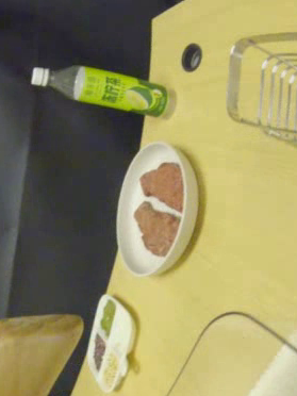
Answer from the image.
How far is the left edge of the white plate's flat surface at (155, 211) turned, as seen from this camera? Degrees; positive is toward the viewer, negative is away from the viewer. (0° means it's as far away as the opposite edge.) -58
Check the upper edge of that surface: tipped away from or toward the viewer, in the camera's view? away from the viewer
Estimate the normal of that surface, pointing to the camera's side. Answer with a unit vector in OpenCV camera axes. (-0.85, -0.14, -0.51)
